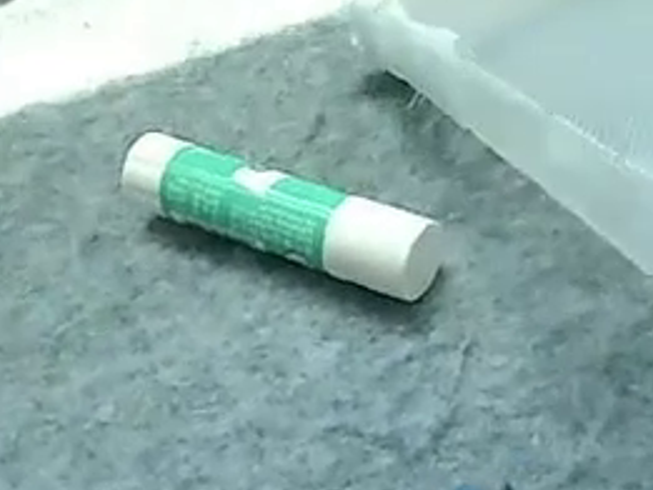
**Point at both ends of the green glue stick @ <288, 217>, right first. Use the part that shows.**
<439, 269> and <124, 161>

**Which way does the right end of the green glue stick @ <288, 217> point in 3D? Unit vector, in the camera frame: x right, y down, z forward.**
(0.83, 0.28, -0.48)

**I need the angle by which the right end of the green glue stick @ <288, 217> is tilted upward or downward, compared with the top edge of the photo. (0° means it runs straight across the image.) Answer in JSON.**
{"direction": "down", "degrees": 19}

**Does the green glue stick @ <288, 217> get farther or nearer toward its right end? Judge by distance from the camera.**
Nearer

